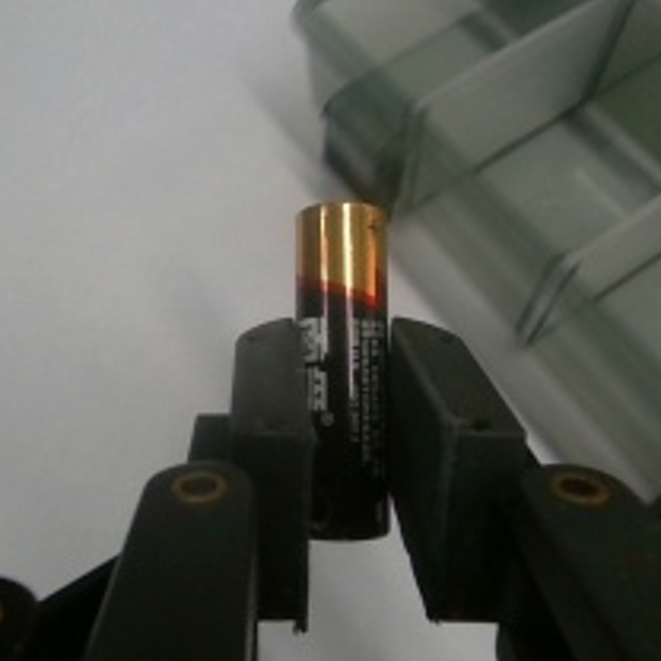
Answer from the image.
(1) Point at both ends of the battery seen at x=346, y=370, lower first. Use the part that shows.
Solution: x=349, y=538 and x=344, y=204
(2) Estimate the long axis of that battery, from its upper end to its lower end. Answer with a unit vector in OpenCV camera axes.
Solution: (0.01, 0.99, -0.15)
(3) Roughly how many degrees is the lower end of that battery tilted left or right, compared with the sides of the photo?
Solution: Right by 1°.
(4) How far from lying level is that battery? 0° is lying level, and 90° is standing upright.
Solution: 14°.
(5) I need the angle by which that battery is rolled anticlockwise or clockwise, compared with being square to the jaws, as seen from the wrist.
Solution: 0°.
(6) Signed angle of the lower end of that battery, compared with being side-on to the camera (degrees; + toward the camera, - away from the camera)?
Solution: 6
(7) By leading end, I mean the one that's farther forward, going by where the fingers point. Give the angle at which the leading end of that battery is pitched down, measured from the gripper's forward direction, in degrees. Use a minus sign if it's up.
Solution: -65
